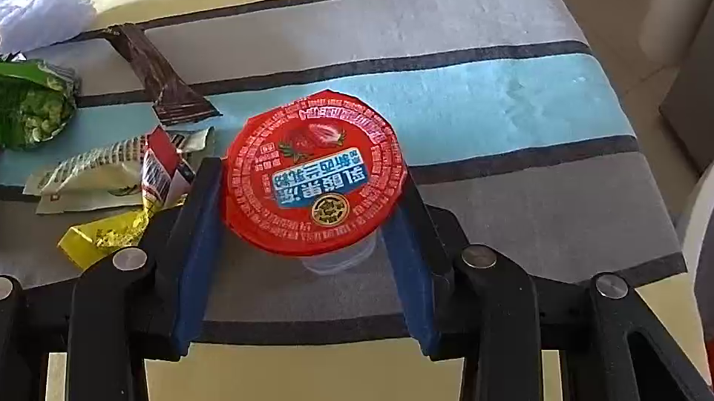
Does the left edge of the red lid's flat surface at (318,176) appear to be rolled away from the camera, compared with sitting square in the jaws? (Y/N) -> Y
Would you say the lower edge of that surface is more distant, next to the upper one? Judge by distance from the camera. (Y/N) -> N
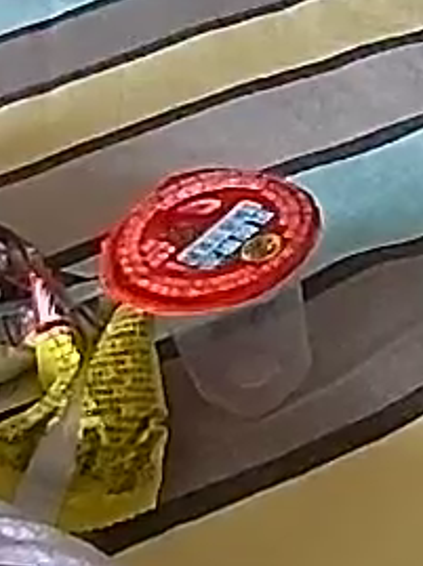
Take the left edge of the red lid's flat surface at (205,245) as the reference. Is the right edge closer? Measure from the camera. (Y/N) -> Y
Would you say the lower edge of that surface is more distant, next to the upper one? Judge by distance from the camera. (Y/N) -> N
